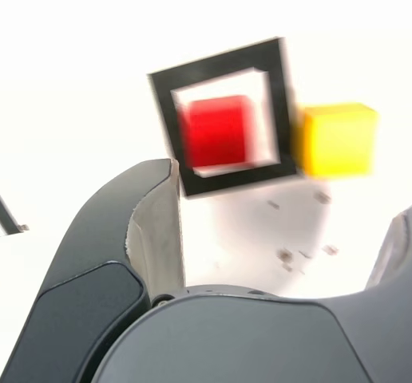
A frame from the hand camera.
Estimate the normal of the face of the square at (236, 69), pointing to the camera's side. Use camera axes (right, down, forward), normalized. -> [-0.04, 0.46, -0.89]
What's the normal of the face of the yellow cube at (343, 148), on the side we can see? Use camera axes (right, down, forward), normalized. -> [-0.05, 0.43, -0.90]
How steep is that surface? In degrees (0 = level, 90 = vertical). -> 2 degrees
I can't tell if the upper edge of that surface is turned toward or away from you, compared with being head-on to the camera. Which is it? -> toward
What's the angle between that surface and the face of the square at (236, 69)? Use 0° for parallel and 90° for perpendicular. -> 2 degrees
